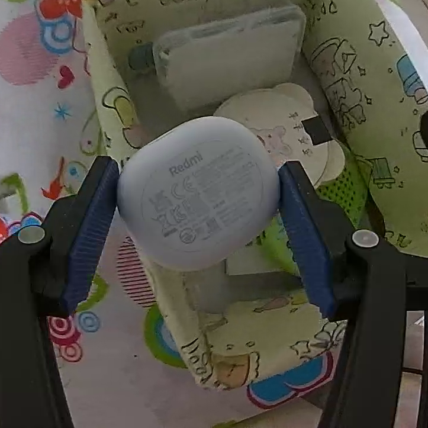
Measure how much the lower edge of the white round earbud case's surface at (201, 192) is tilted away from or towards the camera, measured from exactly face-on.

1° away

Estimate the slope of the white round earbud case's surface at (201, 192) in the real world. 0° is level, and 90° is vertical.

7°

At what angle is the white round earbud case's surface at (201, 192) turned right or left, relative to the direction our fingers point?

8° right

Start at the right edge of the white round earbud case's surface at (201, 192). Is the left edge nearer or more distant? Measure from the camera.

nearer

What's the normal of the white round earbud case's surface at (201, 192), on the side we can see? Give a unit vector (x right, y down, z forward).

(0.19, 0.07, -0.98)

